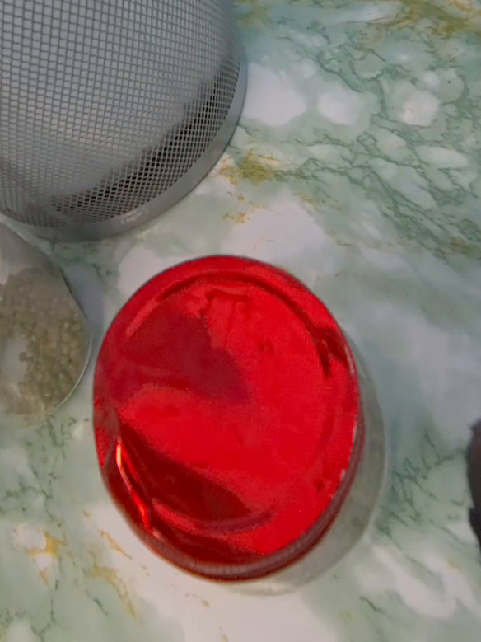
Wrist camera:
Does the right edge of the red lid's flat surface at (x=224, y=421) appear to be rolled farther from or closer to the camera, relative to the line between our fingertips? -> closer to the camera
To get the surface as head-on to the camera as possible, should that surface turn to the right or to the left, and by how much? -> turn it to the right by 11°
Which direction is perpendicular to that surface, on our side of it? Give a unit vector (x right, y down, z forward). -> (-0.16, -0.18, -0.97)
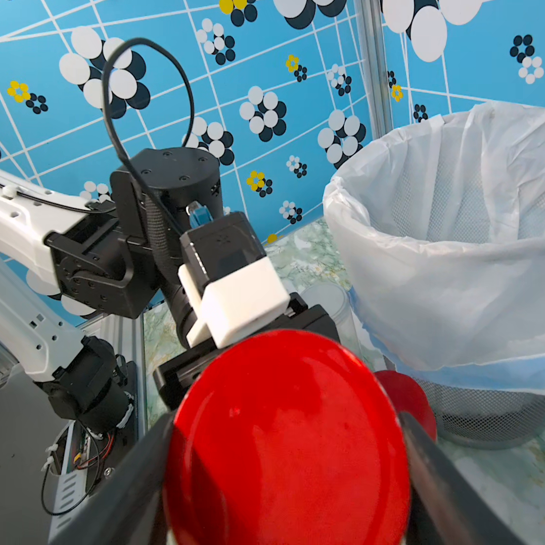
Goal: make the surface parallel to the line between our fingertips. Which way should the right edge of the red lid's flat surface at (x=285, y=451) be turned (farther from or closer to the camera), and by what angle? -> turn it farther from the camera by 3°
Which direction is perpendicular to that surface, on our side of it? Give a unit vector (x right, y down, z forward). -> (-0.06, -0.40, -0.92)
